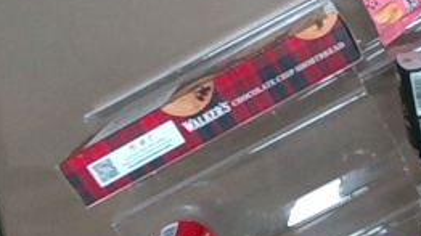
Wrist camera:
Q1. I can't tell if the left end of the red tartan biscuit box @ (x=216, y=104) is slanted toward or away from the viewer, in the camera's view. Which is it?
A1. Away

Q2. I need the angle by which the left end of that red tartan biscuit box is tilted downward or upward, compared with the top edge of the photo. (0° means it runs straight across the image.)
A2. Down by 29 deg

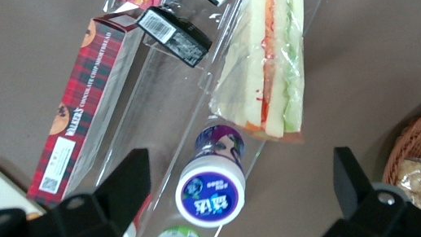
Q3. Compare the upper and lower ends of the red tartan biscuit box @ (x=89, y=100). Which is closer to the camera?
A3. Upper

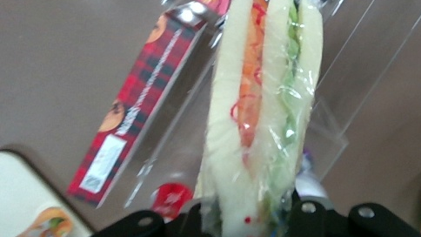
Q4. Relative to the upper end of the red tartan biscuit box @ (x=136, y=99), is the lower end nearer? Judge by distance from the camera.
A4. No

